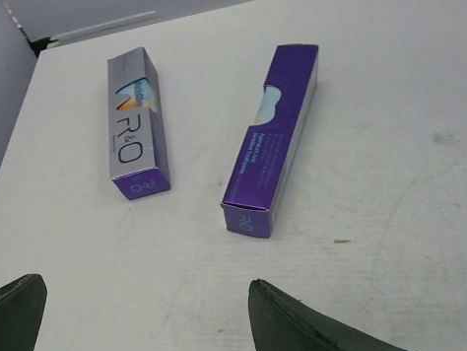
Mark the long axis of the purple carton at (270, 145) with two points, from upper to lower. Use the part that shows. (306, 43) and (237, 233)
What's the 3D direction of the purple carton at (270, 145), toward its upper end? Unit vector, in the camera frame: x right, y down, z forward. [0.30, -0.80, 0.53]
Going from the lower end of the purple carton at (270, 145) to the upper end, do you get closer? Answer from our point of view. no
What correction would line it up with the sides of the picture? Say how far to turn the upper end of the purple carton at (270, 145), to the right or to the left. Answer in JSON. {"turn": "left", "degrees": 20}
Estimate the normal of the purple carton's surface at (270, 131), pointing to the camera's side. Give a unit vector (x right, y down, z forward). [-0.13, -0.58, -0.80]
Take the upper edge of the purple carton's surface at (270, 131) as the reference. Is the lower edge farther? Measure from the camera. no
